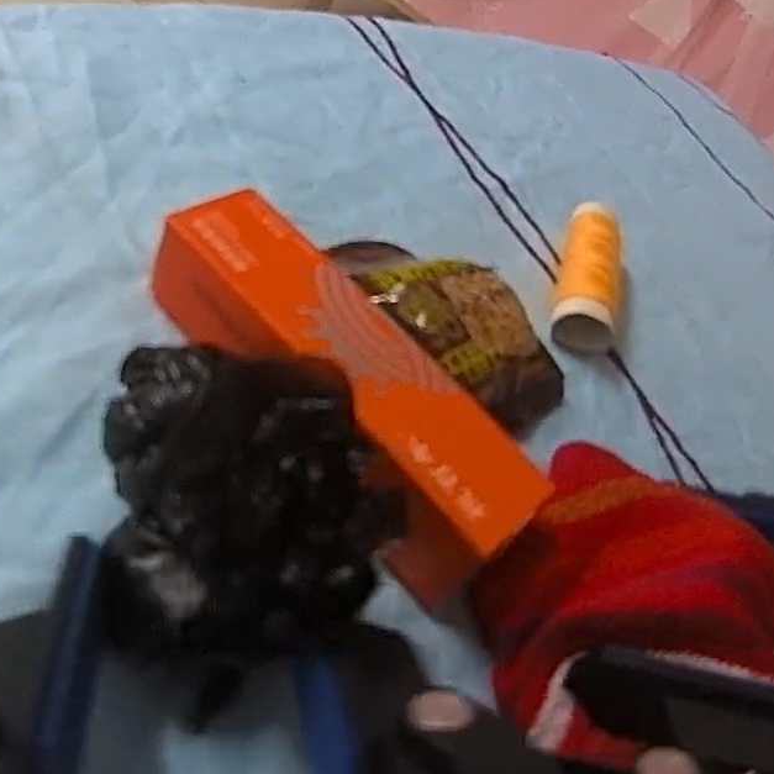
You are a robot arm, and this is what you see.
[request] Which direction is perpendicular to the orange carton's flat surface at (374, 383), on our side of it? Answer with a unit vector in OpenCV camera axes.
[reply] (0.34, -0.57, -0.74)
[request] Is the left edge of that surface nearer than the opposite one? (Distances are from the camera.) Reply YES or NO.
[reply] YES
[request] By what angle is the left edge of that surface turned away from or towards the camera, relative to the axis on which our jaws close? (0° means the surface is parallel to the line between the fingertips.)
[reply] 7° towards.
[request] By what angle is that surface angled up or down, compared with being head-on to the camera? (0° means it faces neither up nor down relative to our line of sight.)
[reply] 38° up.
